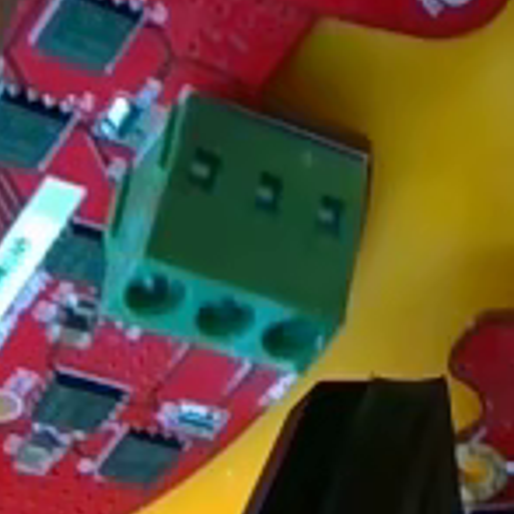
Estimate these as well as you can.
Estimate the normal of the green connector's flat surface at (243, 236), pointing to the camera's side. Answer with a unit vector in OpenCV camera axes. [0.44, -0.41, -0.80]
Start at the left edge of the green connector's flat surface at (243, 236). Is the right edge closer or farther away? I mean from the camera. Farther away.
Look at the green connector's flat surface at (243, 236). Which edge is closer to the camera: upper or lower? The lower edge.
